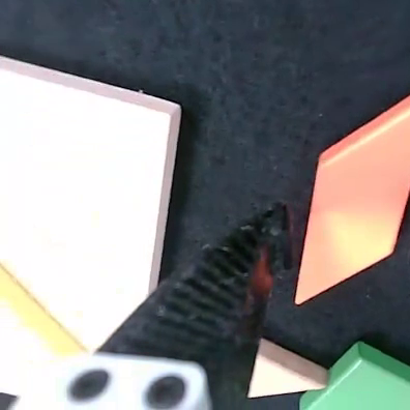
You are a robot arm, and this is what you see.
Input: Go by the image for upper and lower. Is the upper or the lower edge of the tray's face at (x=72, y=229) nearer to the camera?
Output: Upper
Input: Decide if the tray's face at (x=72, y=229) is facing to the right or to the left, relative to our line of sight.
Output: Left
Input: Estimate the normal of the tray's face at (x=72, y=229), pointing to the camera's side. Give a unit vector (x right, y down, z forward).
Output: x=-0.26, y=0.50, z=-0.82
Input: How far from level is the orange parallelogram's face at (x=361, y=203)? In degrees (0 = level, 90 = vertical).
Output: 2°
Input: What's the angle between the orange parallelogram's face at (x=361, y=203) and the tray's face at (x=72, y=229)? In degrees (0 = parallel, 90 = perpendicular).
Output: 1°
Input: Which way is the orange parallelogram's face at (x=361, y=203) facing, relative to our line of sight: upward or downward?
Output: Down
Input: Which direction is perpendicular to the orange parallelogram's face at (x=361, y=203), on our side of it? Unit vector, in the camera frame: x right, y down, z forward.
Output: x=-0.25, y=0.52, z=-0.82
